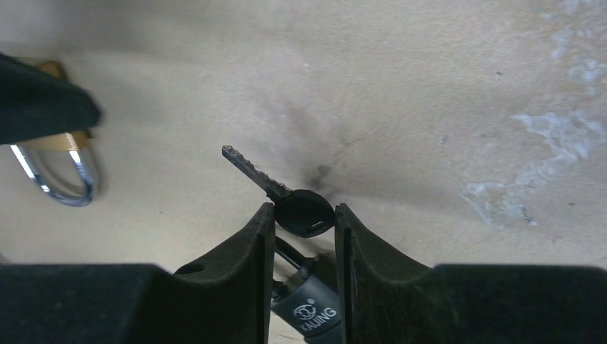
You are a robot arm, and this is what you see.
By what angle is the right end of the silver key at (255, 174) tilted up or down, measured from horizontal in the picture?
down by 39°
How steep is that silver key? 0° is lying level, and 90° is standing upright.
3°
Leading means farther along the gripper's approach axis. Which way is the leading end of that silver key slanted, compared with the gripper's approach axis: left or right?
left
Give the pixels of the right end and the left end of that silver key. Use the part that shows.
(286, 200) and (222, 147)
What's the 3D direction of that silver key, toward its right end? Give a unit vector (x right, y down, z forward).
(0.75, 0.64, 0.19)
